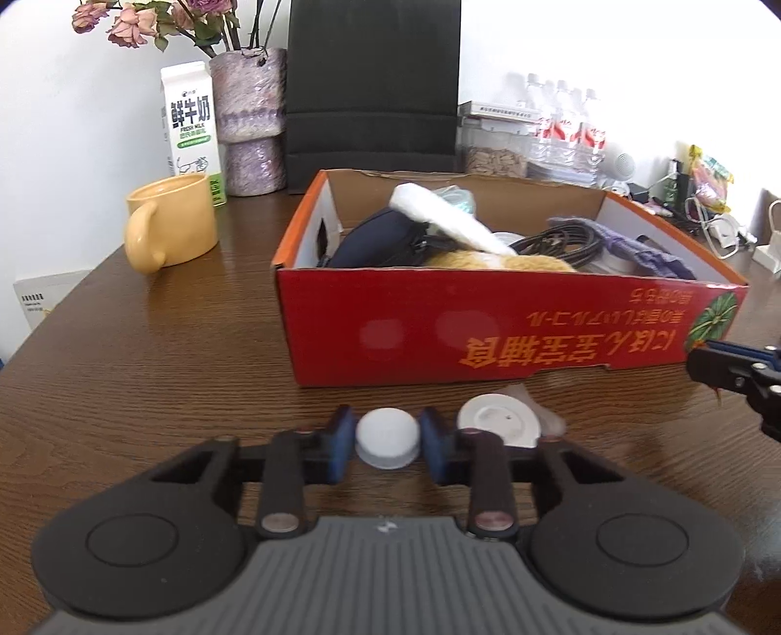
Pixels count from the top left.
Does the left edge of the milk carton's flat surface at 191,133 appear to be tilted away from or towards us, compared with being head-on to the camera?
towards

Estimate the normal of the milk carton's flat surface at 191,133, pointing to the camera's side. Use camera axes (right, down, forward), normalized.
[0.66, 0.41, -0.63]

